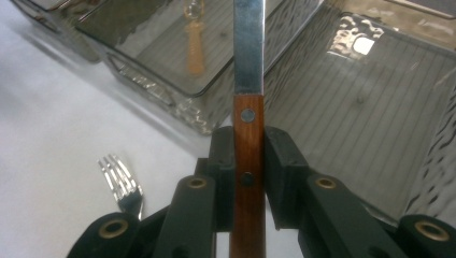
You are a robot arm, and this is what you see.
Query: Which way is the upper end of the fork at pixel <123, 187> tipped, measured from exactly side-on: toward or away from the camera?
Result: Away from the camera
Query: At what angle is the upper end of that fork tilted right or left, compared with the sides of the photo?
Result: Left by 29 deg
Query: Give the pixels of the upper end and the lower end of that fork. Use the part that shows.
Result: <106, 155> and <141, 219>
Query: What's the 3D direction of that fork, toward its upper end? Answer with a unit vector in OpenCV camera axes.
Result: (-0.62, -0.66, 0.44)
